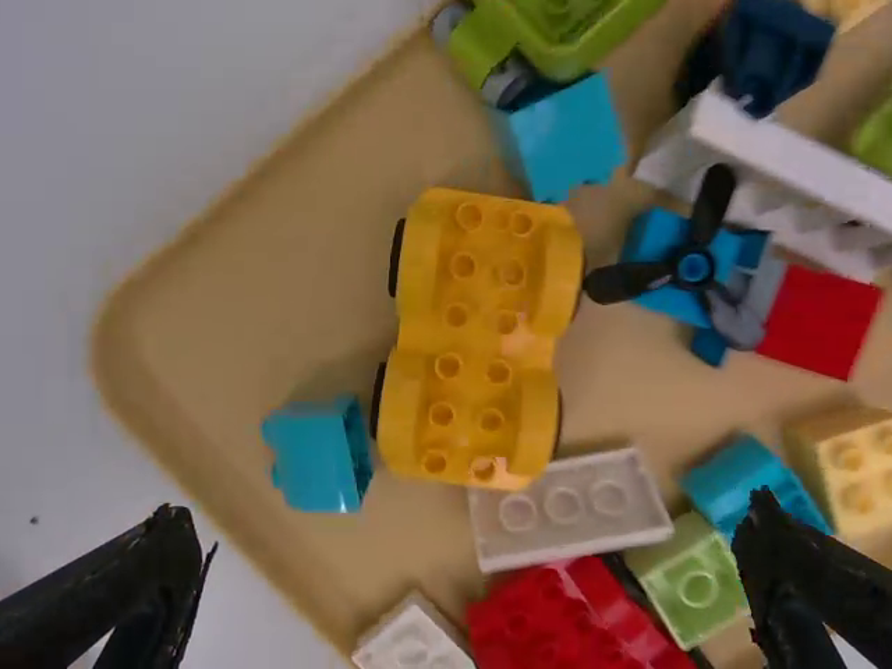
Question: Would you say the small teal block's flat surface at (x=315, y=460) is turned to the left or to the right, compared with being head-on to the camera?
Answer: left

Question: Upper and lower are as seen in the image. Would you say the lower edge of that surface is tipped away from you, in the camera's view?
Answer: yes

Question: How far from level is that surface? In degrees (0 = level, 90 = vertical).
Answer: 9°

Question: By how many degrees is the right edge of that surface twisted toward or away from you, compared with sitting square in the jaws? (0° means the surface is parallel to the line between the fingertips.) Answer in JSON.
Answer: {"direction": "toward", "degrees": 5}

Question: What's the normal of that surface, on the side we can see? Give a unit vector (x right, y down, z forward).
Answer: [-0.11, 0.17, -0.98]

